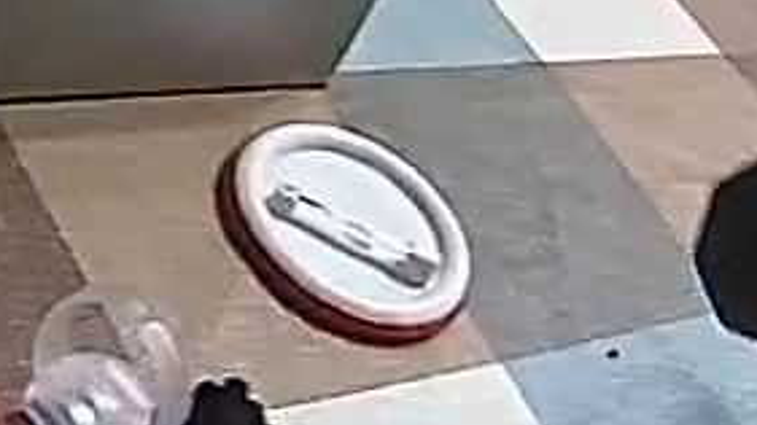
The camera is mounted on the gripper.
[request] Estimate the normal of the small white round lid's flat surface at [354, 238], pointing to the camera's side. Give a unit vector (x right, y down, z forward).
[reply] (0.47, -0.68, -0.56)
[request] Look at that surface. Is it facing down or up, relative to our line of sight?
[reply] Up
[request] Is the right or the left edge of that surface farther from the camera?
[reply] Right
